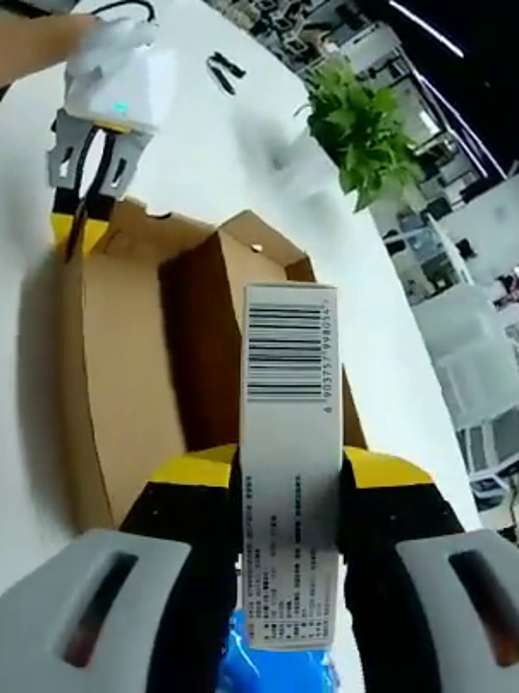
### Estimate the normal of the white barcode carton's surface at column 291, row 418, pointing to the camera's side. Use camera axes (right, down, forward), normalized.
(0.03, -0.18, -0.98)

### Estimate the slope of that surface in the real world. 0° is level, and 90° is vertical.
45°

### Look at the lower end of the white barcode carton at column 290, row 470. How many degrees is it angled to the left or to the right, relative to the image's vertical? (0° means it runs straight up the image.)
to the left by 1°

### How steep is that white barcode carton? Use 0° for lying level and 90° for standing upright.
16°

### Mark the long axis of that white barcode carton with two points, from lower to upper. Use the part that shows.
column 287, row 649 and column 290, row 284

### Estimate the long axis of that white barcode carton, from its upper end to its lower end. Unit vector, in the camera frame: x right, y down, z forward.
(-0.02, 0.99, -0.16)

